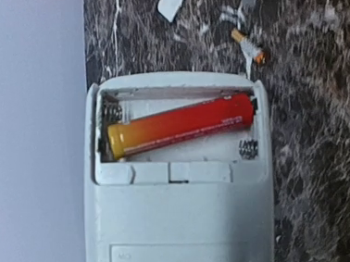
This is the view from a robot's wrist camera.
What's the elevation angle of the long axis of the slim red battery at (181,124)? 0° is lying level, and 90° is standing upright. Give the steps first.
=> Ends: right (253,107); left (109,144)
Axis, left to right (right, down, forward): [0.97, -0.25, 0.06]
Up: [-0.80, 0.03, -0.59]
Result: 55 degrees
